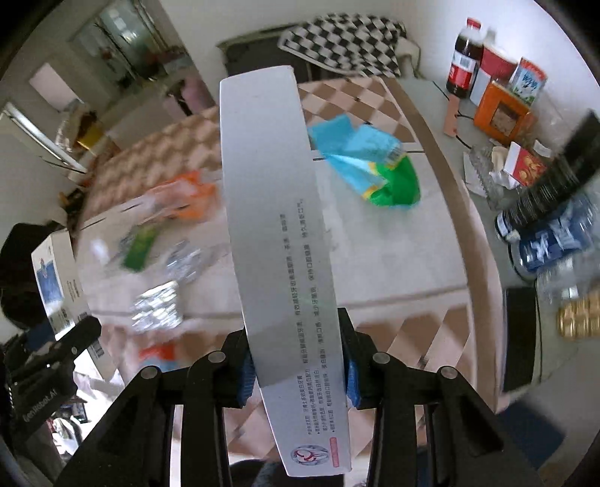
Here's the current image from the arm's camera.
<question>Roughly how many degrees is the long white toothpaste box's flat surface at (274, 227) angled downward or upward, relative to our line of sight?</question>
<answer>6 degrees upward</answer>
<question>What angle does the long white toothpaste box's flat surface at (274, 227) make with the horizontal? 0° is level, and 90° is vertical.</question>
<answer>22 degrees</answer>
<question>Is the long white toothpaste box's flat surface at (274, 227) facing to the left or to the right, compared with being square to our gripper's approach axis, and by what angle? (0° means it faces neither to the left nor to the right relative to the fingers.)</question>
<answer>0 degrees</answer>
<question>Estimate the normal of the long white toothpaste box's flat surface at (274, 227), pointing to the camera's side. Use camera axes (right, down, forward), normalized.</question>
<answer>x=0.00, y=-0.03, z=-1.00</answer>
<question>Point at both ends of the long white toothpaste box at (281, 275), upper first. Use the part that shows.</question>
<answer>(254, 69) and (320, 477)</answer>
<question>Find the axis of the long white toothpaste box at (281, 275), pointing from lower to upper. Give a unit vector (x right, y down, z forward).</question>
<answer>x=-0.15, y=-0.99, z=0.05</answer>
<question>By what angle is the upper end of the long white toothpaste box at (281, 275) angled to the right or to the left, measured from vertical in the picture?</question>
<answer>9 degrees to the left</answer>
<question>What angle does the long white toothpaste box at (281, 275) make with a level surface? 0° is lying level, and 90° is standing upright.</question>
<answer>20 degrees</answer>
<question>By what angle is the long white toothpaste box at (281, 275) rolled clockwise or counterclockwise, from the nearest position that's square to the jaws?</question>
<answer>9 degrees counterclockwise</answer>
